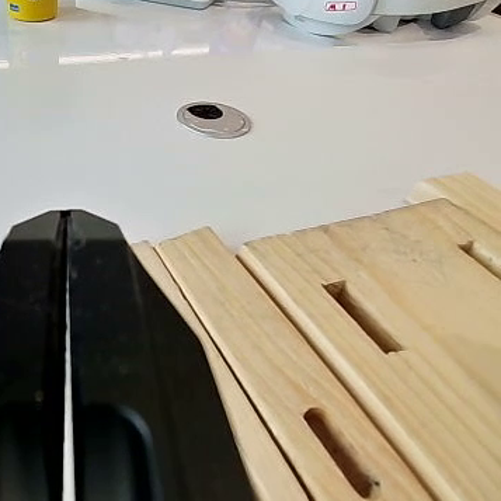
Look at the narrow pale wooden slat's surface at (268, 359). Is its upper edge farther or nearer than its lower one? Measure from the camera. Farther.
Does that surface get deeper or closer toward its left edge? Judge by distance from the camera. Closer.
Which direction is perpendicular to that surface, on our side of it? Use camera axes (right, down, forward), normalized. [0.29, -0.71, -0.64]
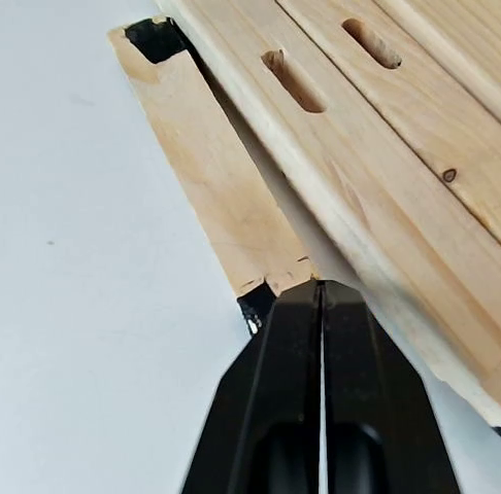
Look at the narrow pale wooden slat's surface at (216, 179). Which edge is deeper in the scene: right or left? Left.
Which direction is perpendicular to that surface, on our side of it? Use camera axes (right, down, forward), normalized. [-0.23, -0.38, -0.90]
